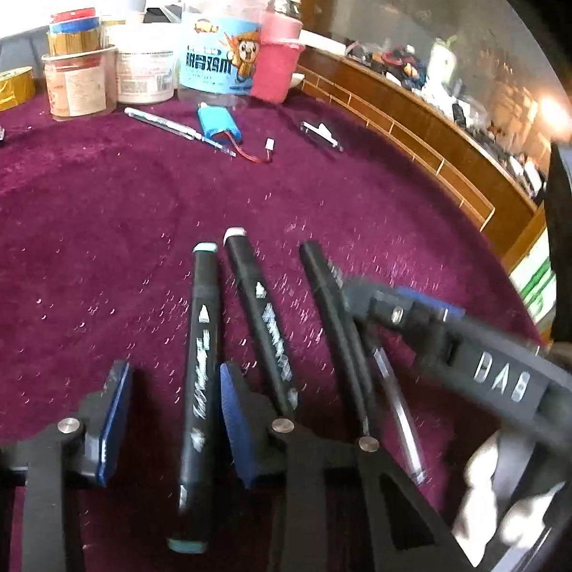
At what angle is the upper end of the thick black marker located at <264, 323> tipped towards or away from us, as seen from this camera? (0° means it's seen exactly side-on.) 28 degrees away.
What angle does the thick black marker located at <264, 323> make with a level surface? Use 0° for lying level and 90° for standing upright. 1 degree.
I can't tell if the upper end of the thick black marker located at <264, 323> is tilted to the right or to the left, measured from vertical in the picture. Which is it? Left.
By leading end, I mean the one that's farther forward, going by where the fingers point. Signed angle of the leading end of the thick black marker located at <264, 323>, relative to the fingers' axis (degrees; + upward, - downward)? 40
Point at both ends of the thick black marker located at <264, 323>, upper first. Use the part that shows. <231, 227> and <291, 420>
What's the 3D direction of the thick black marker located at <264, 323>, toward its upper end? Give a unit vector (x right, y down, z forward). x=-0.33, y=-0.80, z=0.50
